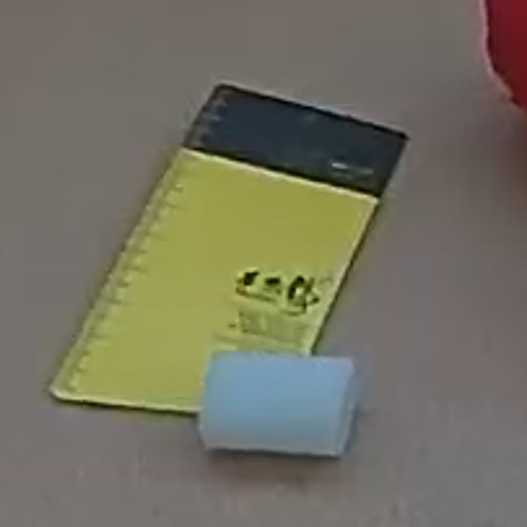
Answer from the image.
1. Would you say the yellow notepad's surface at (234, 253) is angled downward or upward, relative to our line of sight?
up
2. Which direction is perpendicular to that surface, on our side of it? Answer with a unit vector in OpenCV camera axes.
x=-0.08, y=-0.69, z=-0.72
